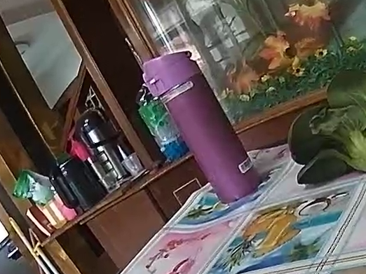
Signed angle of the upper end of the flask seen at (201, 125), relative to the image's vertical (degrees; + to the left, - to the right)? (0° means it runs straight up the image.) 30
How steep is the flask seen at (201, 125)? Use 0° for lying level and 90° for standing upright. 89 degrees.
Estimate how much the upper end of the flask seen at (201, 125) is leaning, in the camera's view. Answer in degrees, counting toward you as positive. 4
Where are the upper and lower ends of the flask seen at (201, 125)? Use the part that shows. (160, 52) and (243, 199)
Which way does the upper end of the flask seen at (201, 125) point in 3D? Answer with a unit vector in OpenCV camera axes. [-0.51, -0.86, -0.06]
